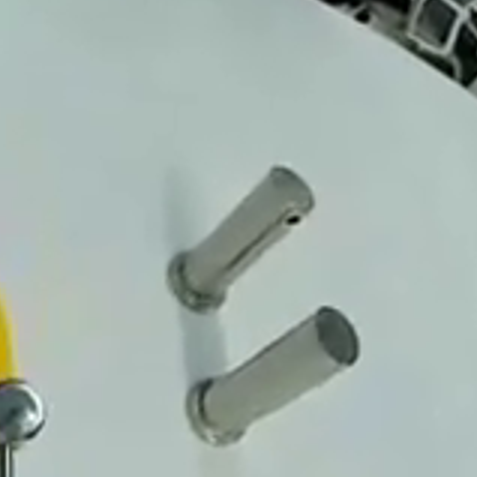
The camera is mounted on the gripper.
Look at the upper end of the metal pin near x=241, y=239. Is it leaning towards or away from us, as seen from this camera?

towards

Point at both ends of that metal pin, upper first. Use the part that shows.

x=301, y=178 and x=180, y=299

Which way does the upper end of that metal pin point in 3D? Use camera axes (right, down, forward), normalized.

x=0.58, y=-0.56, z=-0.59

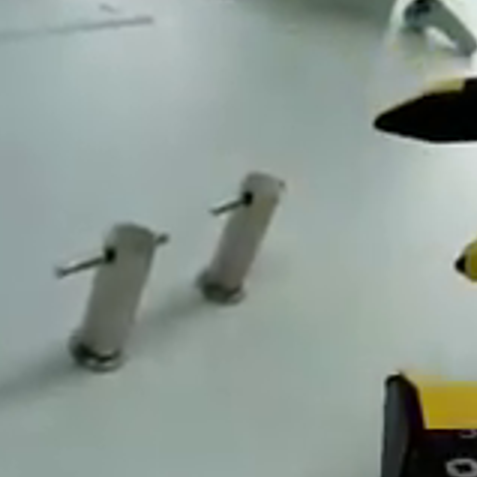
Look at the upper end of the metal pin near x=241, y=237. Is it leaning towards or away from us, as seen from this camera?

towards

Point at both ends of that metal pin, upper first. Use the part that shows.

x=266, y=173 and x=213, y=301

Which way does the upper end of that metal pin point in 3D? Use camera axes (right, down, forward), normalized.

x=0.32, y=-0.79, z=-0.53

